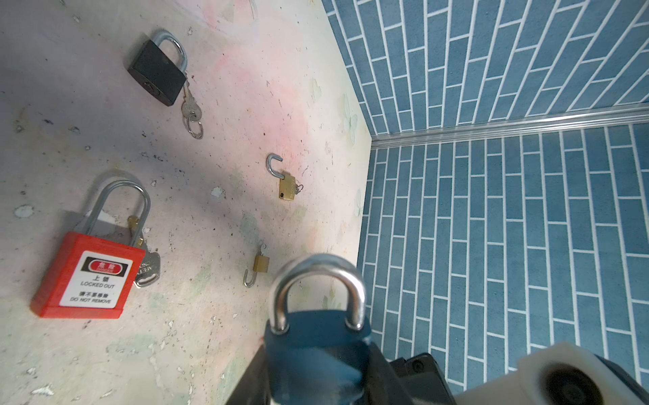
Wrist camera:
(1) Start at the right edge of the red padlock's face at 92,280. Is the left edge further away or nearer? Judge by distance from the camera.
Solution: nearer
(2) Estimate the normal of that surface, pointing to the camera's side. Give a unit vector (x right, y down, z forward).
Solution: [0.90, 0.02, -0.43]
